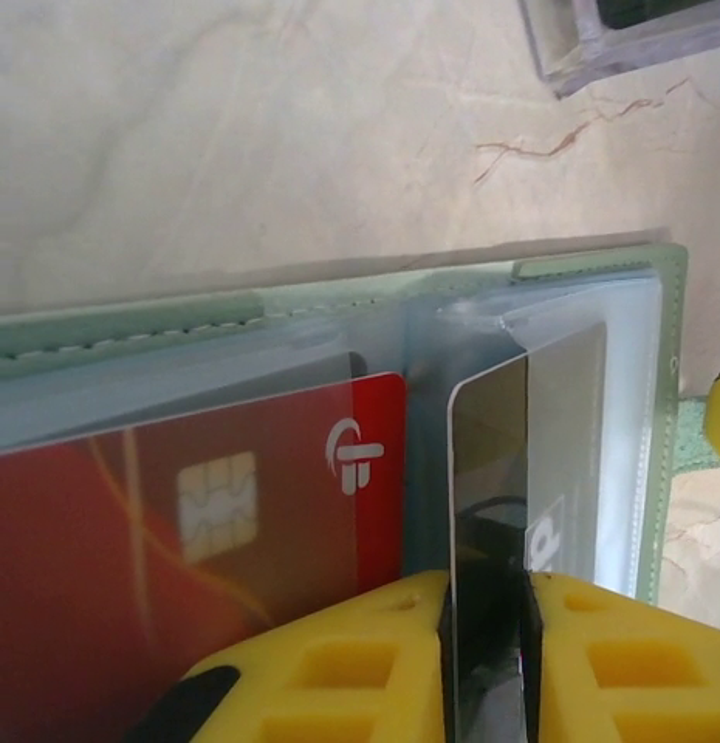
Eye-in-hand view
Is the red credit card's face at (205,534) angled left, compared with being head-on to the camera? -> no
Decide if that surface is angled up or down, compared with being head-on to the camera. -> down
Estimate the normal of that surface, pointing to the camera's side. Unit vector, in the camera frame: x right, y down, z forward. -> (0.60, 0.13, -0.79)
